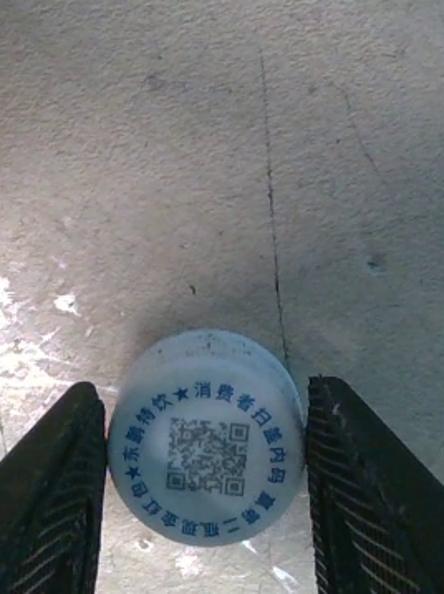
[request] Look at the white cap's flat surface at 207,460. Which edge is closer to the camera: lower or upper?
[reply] The upper edge
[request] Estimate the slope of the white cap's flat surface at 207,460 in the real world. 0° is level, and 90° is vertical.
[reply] 6°
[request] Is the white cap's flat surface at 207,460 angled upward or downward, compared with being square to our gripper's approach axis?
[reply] Upward
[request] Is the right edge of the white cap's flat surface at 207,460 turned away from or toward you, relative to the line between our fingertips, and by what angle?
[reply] Toward me by 1°
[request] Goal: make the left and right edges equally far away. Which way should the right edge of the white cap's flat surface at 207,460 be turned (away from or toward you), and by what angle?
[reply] Turn it away from me by 1°
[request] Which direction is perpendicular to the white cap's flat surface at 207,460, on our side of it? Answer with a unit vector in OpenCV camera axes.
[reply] x=0.00, y=0.15, z=-0.99
